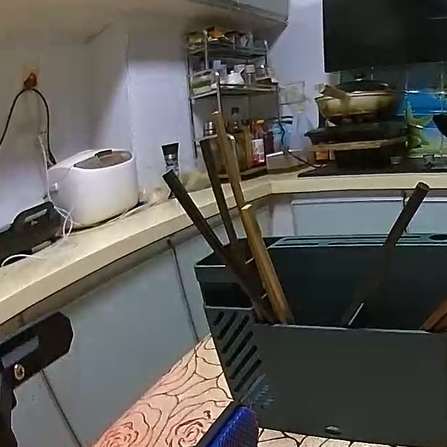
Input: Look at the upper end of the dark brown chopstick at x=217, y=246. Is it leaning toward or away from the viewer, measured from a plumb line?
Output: Toward
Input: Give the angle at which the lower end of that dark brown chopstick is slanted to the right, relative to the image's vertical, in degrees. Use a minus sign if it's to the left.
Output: 37
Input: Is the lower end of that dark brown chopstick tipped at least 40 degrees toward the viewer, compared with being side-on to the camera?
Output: No
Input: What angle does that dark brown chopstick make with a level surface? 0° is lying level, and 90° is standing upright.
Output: 64 degrees
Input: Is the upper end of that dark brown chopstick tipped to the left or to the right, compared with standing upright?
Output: Left
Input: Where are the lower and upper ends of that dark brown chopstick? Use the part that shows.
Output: x=273, y=317 and x=165, y=172
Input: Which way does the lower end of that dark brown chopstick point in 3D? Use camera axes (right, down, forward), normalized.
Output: x=0.56, y=0.76, z=0.34
